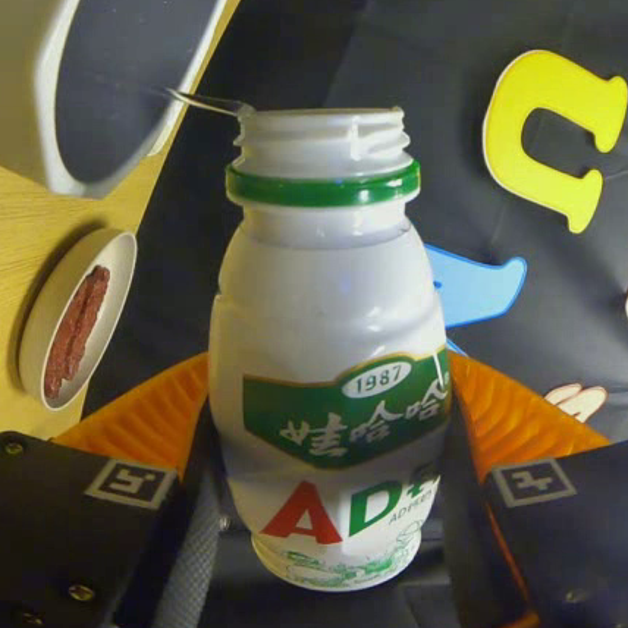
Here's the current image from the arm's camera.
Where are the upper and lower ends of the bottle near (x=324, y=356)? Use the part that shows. (x=320, y=109) and (x=334, y=590)
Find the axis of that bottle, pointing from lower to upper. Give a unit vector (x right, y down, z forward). [-0.02, -0.95, -0.31]
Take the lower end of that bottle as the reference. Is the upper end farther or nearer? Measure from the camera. Nearer
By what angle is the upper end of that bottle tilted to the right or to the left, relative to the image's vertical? 2 degrees left
